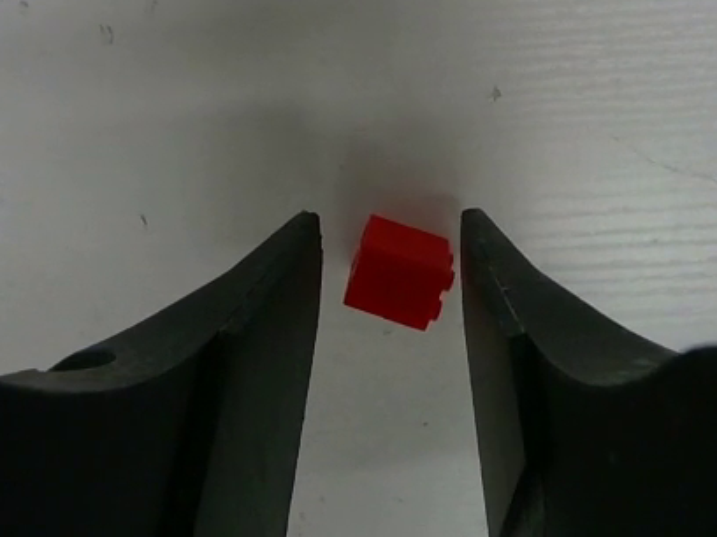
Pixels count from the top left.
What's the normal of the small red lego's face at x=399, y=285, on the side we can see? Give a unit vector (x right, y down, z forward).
[-0.08, 0.39, -0.92]
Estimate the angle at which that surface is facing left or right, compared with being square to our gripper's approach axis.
0°
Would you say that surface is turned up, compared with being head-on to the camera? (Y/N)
N
